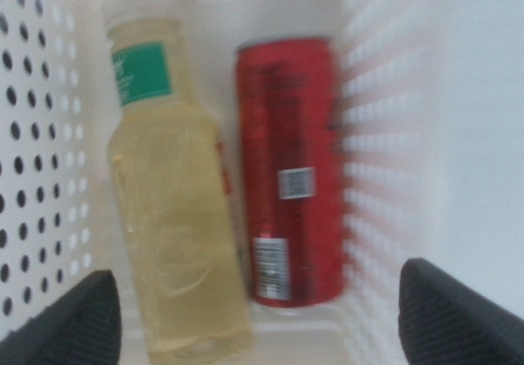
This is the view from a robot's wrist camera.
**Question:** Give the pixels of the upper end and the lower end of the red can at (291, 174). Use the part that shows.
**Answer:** (285, 39) and (297, 307)

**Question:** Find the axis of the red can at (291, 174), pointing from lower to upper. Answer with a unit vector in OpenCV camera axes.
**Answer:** [-0.05, -0.99, -0.11]

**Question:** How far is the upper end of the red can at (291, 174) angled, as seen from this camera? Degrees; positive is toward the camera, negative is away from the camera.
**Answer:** 6

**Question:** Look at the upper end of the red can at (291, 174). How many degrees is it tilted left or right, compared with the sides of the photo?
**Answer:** Left by 3°.

